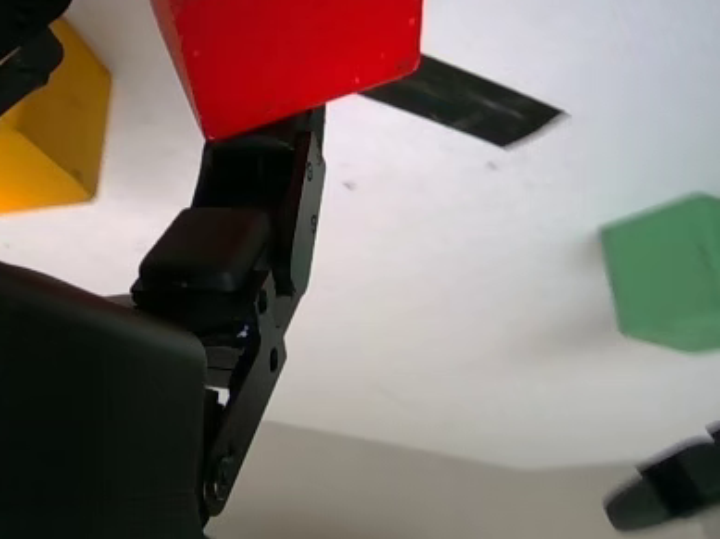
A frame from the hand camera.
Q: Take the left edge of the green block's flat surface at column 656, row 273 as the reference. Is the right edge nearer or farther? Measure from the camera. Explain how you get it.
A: Normal (right, down, forward): [-0.82, -0.16, -0.55]
Result: Nearer
